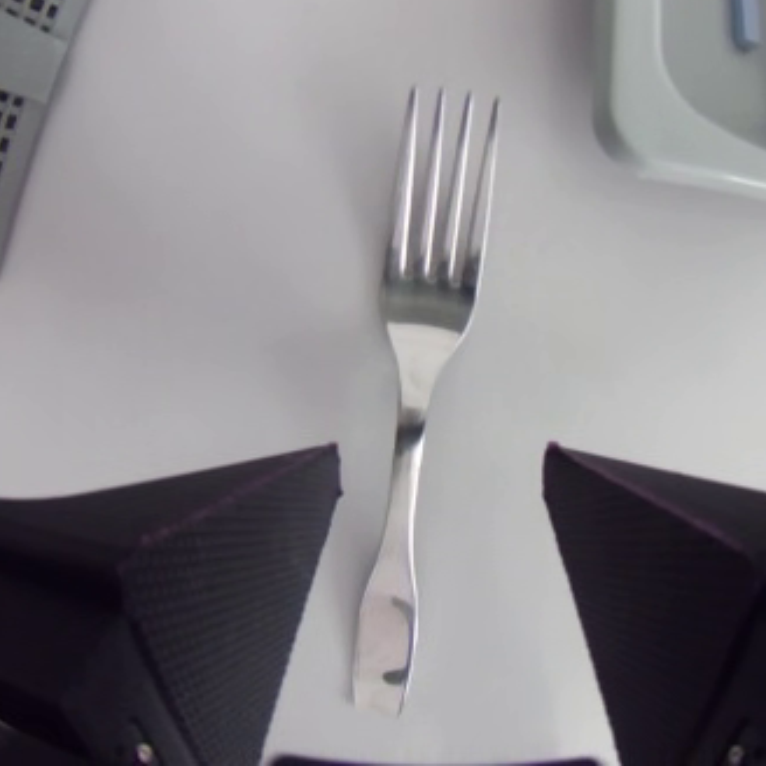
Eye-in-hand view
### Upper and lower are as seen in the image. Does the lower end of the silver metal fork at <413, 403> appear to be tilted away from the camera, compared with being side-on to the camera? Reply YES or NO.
YES

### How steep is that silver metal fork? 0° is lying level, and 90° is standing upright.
1°.

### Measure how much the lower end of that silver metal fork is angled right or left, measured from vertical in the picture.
7° left.

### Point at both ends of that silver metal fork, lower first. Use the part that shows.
<379, 712> and <453, 92>

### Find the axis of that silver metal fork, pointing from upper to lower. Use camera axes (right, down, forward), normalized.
(-0.10, 0.96, 0.28)

